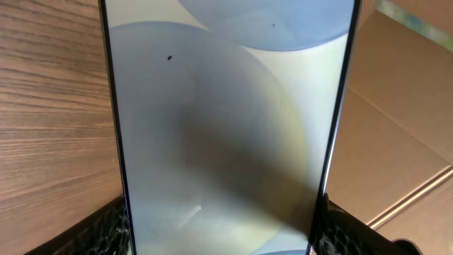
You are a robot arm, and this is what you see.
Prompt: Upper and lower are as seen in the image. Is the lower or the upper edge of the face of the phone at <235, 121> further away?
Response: Lower

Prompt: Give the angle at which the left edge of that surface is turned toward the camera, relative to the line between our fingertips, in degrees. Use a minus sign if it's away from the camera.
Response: -1

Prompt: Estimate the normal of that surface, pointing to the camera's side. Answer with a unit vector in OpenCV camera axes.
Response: x=-0.01, y=0.32, z=-0.95

